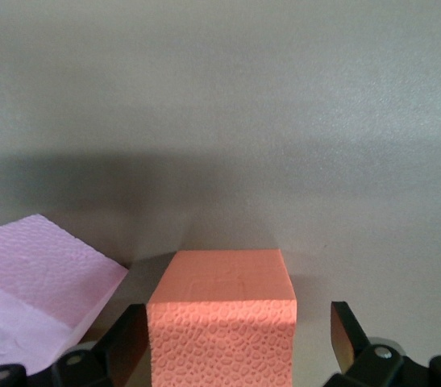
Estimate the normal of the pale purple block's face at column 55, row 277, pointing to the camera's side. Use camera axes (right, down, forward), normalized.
x=0.55, y=-0.81, z=-0.18
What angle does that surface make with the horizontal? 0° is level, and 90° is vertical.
89 degrees
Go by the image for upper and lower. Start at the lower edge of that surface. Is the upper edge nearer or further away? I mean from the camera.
further away
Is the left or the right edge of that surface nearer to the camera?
left
